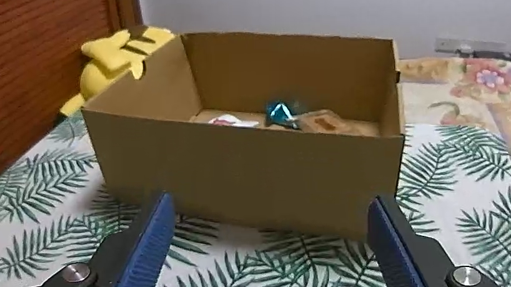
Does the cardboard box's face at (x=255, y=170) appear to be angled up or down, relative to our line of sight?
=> down
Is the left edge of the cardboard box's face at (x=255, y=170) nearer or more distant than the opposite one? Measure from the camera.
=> more distant
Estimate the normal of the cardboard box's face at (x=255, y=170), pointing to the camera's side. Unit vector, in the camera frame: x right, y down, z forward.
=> (-0.27, 0.59, -0.76)
